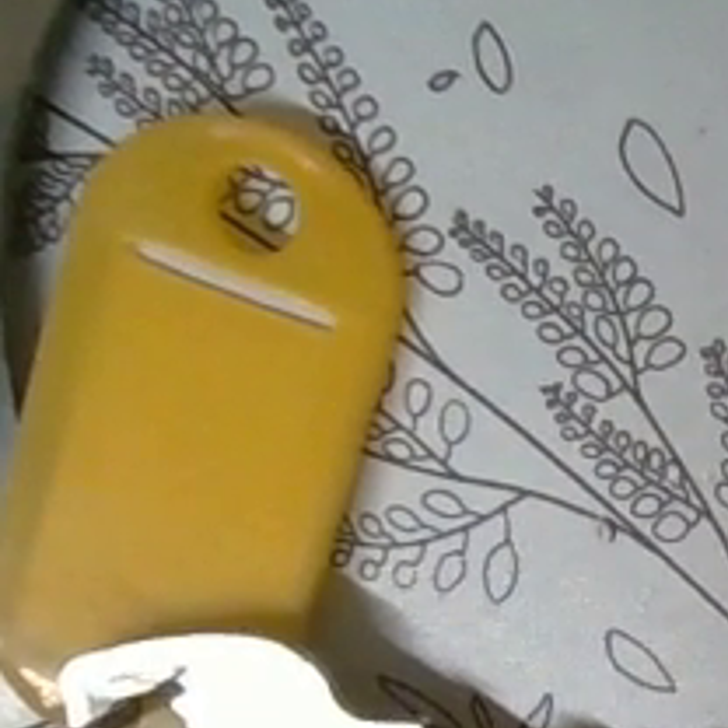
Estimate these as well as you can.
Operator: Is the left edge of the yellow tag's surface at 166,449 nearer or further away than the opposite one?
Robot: Further away
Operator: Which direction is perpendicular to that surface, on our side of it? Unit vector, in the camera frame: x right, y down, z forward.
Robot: (-0.46, 0.05, -0.89)
